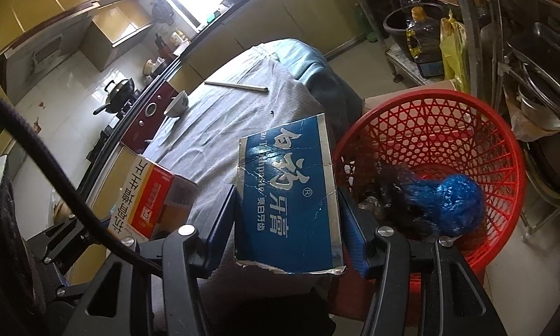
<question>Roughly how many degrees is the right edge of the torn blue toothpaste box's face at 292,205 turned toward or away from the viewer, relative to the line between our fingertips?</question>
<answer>16 degrees toward.</answer>
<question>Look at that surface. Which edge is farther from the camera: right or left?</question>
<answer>Left.</answer>
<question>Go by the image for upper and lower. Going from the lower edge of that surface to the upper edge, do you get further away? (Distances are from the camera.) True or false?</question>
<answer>True.</answer>
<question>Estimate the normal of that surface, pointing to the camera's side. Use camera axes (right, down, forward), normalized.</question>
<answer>[-0.28, -0.43, -0.86]</answer>
